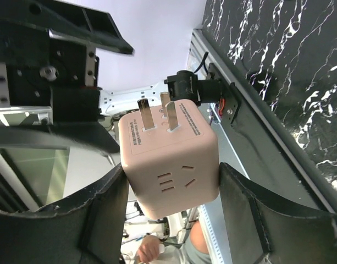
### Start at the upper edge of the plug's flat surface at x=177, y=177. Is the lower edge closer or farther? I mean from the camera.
Farther

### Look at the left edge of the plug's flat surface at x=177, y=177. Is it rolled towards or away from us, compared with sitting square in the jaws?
Towards

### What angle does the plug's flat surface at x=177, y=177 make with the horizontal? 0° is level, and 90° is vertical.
87 degrees

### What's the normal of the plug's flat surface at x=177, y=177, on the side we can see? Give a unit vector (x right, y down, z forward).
(0.18, 0.57, -0.80)

